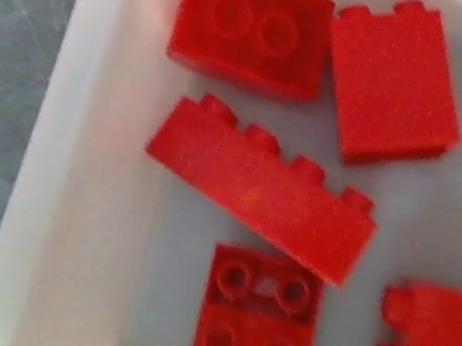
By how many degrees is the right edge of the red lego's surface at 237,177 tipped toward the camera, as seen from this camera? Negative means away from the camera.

9

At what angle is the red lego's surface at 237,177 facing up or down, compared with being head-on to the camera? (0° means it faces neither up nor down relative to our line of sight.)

up by 7°

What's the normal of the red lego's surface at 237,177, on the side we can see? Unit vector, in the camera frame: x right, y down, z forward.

x=-0.16, y=-0.12, z=-0.98

